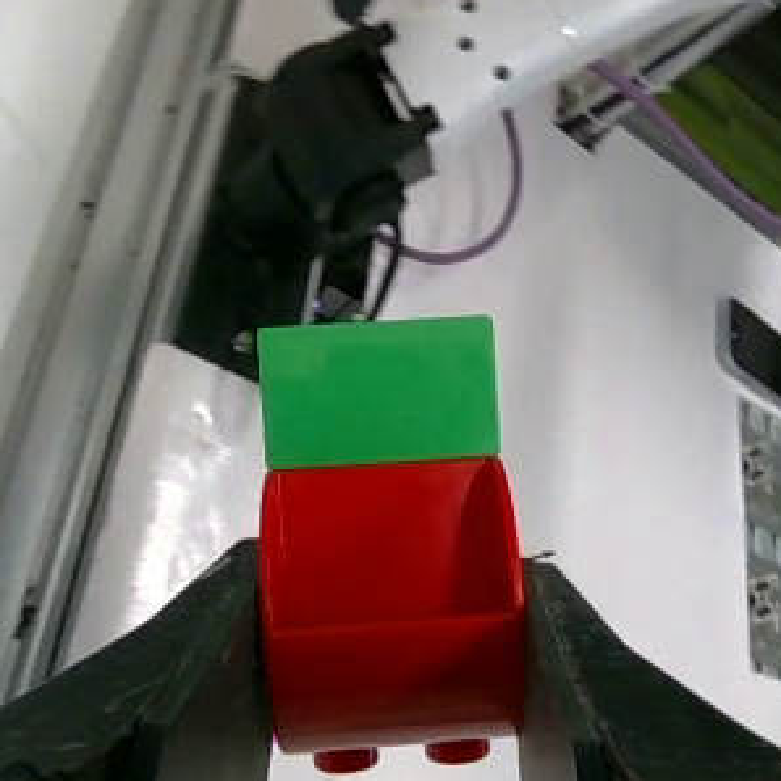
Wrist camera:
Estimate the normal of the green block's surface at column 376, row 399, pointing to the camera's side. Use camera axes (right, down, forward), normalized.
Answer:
(0.01, -0.02, -1.00)
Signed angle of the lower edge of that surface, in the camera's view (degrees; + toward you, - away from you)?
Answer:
1
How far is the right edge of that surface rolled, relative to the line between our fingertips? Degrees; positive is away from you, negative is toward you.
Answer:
4
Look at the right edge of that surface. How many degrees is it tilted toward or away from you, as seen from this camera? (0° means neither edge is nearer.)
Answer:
0°
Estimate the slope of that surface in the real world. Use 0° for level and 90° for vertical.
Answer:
42°
